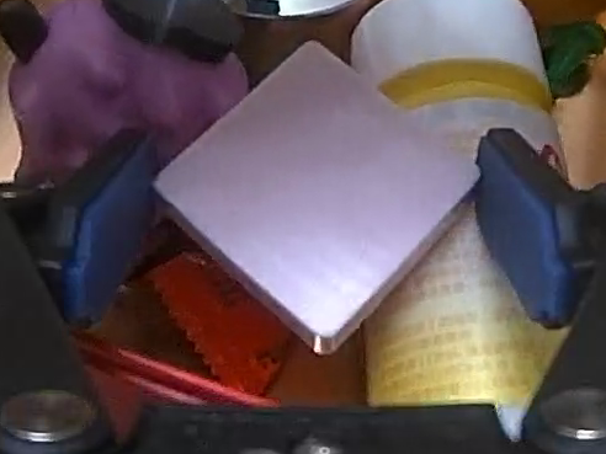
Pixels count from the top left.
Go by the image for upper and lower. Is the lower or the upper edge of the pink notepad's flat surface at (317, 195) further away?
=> the upper edge
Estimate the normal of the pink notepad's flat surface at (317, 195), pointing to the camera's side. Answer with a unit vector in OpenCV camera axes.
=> (0.03, -0.34, -0.94)
